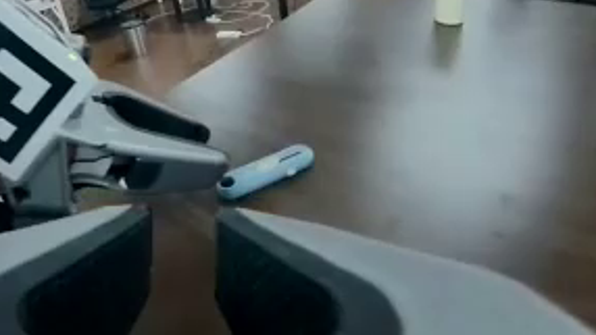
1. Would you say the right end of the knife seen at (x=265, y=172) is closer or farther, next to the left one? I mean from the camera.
Farther
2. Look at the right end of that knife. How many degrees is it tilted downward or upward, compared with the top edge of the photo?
23° upward
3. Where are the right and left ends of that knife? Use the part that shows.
(x=312, y=152) and (x=217, y=192)
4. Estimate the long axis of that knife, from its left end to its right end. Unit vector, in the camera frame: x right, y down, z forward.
[0.83, -0.39, 0.39]
